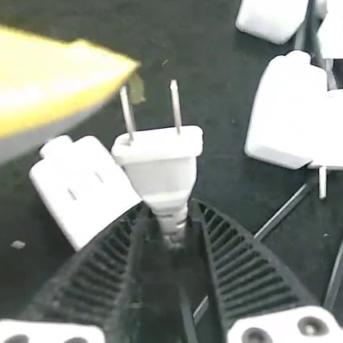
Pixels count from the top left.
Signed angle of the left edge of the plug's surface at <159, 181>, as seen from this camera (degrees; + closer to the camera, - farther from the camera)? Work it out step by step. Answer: Normal (right, down, forward): x=-0.03, y=0.53, z=-0.85
Result: -4
